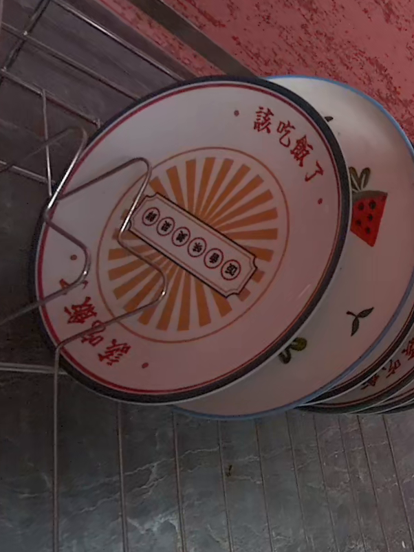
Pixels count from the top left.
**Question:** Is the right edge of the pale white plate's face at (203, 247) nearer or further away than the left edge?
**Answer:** nearer

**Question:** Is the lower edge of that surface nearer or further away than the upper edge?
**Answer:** nearer

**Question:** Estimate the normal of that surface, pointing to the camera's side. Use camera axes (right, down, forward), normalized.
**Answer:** [-0.53, -0.35, -0.77]

